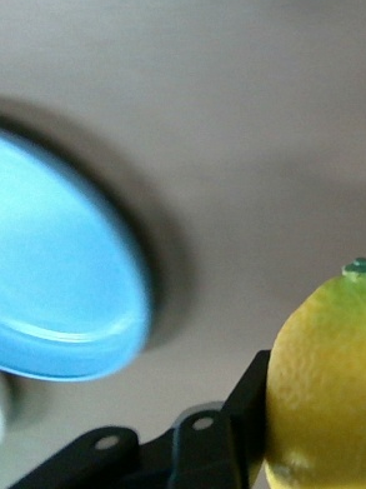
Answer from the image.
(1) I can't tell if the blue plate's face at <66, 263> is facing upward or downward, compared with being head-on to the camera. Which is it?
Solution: Down.
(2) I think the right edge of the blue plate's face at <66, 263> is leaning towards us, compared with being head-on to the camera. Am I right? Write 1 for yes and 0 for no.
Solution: 1
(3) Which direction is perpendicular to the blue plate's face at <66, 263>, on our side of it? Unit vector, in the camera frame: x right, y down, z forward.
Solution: x=-0.51, y=0.53, z=-0.68
